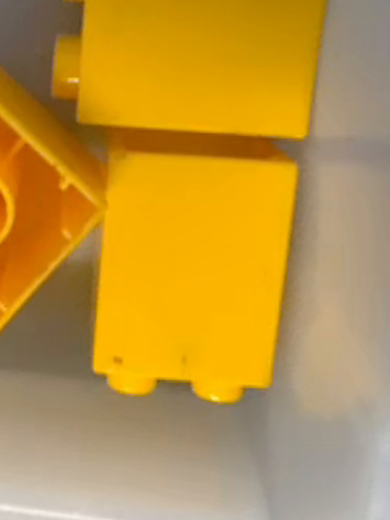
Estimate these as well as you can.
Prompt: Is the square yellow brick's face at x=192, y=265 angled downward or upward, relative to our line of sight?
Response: down

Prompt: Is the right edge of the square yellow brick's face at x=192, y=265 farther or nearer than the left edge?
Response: farther

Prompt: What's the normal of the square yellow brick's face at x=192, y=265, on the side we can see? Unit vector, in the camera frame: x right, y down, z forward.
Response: [0.14, 0.27, -0.95]

